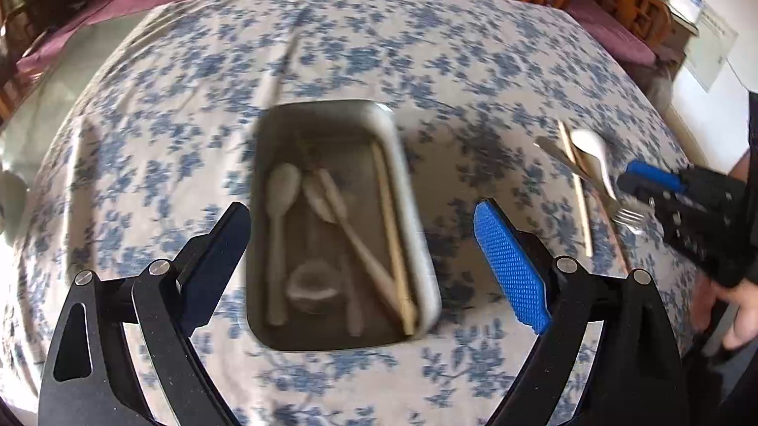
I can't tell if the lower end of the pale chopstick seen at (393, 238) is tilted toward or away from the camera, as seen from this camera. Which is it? toward the camera
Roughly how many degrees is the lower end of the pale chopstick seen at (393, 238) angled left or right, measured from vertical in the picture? 10 degrees right
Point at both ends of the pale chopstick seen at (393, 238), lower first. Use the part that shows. (411, 335) and (375, 140)
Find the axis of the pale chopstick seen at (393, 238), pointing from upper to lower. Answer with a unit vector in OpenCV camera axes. (0.15, 0.88, -0.45)
